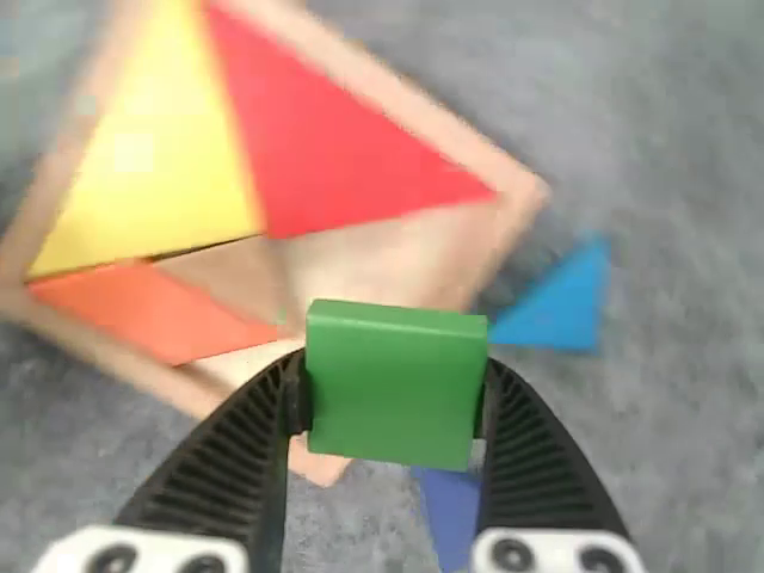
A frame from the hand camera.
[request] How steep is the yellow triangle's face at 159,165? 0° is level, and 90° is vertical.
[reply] 2°
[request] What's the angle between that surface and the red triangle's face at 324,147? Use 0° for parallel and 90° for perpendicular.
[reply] 2°
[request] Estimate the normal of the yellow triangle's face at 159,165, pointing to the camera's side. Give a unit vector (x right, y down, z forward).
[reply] (0.00, 0.26, -0.97)
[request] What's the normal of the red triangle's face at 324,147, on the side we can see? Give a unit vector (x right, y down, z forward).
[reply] (0.04, 0.25, -0.97)
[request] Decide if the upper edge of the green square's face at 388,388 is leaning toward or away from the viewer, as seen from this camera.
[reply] toward the viewer
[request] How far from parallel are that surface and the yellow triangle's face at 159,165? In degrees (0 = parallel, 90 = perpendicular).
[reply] 10°
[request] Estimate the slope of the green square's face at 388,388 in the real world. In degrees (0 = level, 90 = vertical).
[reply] 12°
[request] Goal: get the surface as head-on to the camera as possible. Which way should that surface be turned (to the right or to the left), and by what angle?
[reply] turn it to the right by 9°
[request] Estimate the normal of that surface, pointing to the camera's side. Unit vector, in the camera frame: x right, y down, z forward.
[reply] (-0.14, 0.36, -0.92)
